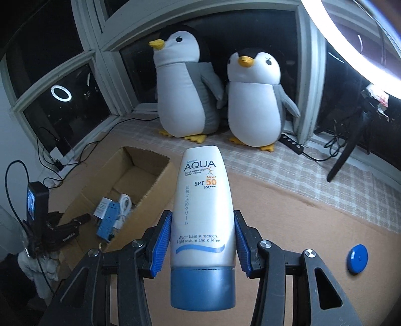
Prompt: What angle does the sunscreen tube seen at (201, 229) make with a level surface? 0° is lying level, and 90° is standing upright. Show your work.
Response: Ends: lower (197, 311); upper (205, 145)
Axis, upper to lower (right, down, forward): x=-0.05, y=0.75, z=-0.66
Up: x=-0.18, y=-0.69, z=-0.70
Result: 3 deg

